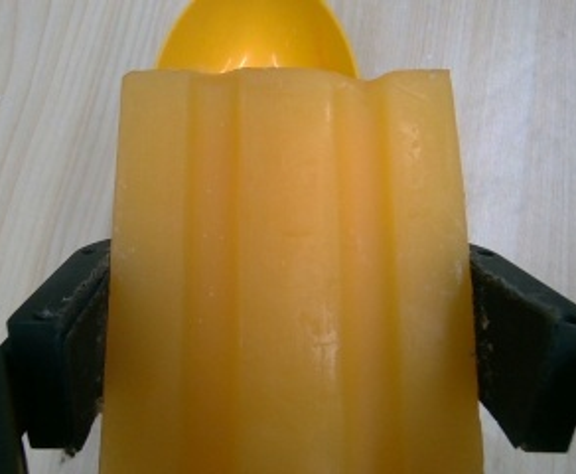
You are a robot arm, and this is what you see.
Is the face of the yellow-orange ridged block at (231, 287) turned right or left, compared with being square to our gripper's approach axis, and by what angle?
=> 8° left
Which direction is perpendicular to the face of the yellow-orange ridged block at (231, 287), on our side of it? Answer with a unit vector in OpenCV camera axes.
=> x=-0.02, y=-0.13, z=-0.99
